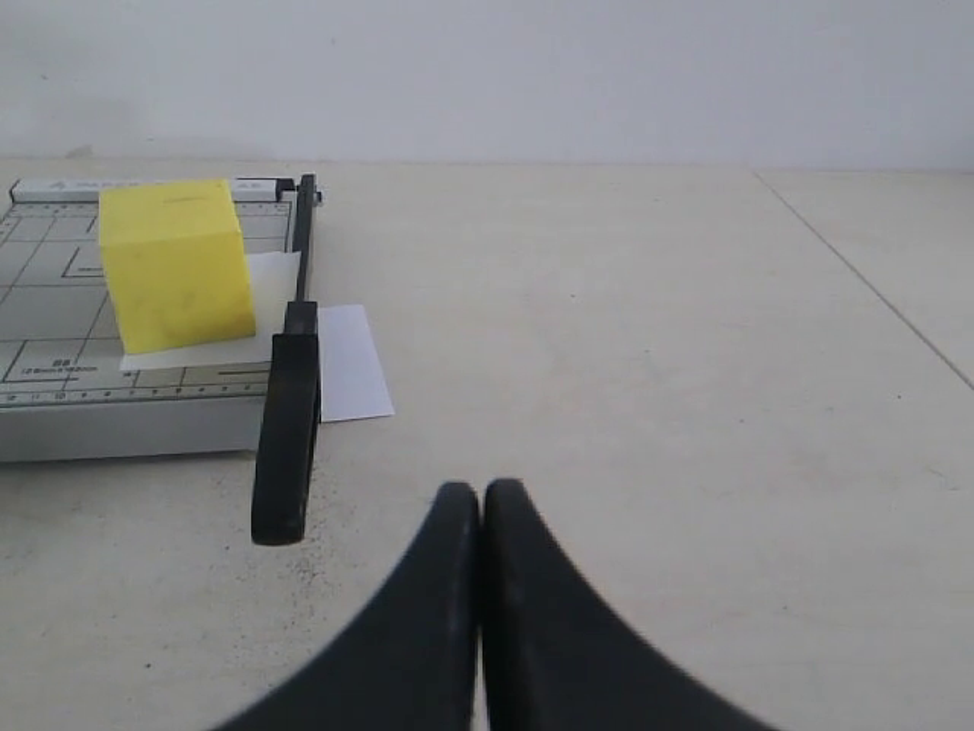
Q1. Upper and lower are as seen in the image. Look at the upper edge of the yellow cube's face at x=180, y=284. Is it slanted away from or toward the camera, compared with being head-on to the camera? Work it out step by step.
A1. Normal (right, down, forward): x=0.38, y=0.57, z=-0.73
Result: Toward the camera

